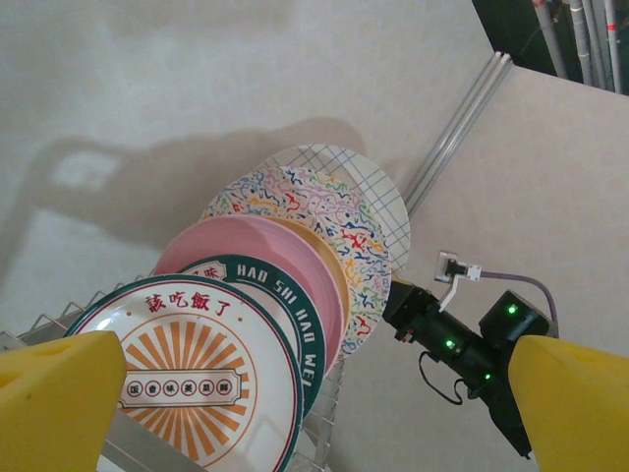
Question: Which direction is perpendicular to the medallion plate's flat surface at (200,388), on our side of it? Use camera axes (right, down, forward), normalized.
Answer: x=0.10, y=-0.16, z=-0.98

